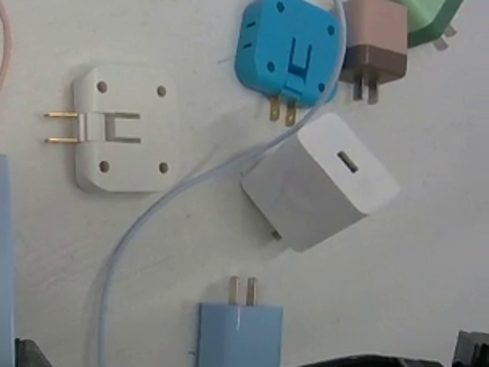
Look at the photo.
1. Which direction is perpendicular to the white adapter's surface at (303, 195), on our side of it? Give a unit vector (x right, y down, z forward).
(-0.62, 0.46, -0.64)
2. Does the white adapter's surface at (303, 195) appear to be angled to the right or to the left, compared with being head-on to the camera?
Left.
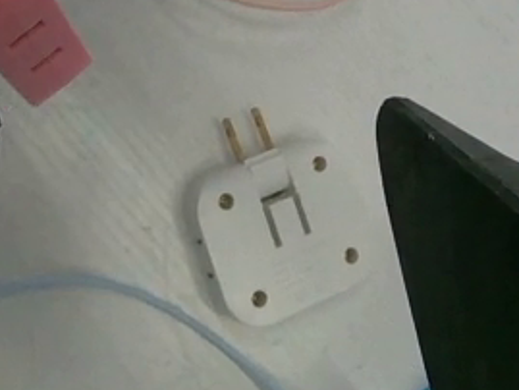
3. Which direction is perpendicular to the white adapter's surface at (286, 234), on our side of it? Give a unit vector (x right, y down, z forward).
(0.39, -0.01, -0.92)
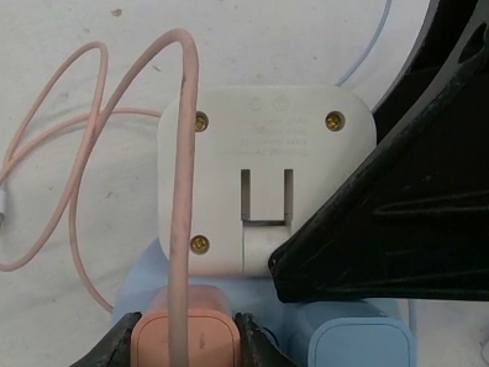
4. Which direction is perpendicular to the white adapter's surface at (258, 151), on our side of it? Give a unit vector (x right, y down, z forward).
(0.11, -0.11, -0.99)
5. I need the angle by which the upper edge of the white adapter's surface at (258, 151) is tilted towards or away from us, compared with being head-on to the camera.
10 degrees away.
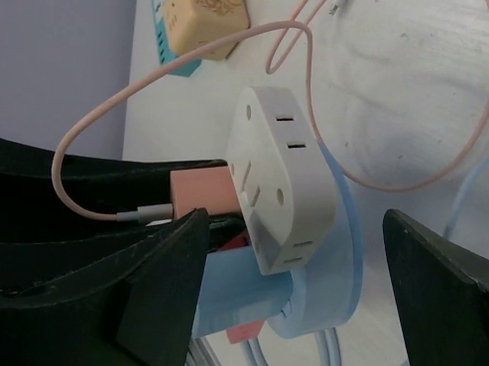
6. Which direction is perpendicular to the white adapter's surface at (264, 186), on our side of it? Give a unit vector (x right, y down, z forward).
(-0.95, 0.10, -0.30)
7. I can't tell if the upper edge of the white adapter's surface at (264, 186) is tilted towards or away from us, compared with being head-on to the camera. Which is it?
Towards.
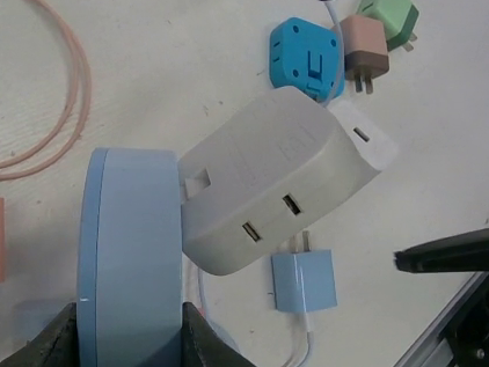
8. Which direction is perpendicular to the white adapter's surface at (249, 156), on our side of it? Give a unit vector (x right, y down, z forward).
(-0.47, -0.53, -0.70)
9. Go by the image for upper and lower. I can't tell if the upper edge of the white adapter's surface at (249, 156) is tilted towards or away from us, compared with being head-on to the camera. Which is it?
Away.
